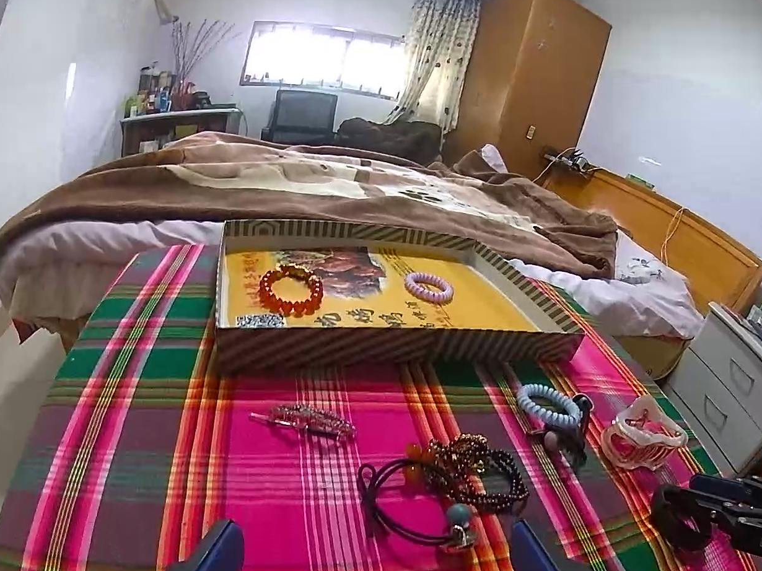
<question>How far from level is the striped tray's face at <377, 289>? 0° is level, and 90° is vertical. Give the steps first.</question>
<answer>Normal (right, down, forward): [0.21, -0.89, -0.42]
Up: [0.21, -0.89, -0.41]
Result: 1°</answer>
